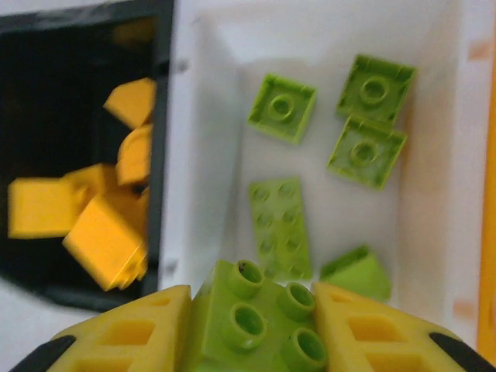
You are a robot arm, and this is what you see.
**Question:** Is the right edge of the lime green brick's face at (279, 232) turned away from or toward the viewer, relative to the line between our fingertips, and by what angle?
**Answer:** 11° toward.

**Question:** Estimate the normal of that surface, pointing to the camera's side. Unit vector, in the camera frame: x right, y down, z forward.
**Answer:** [-0.19, -0.04, -0.98]

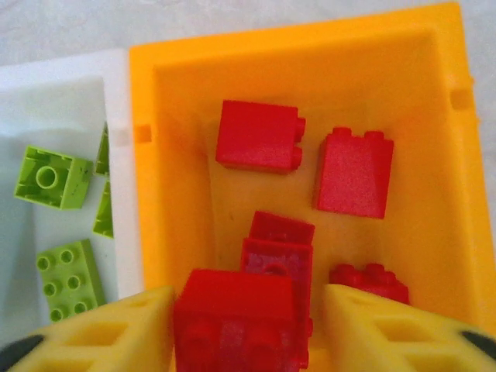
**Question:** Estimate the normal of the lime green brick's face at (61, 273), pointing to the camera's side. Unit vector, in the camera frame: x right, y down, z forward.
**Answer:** [-0.03, -0.05, -1.00]

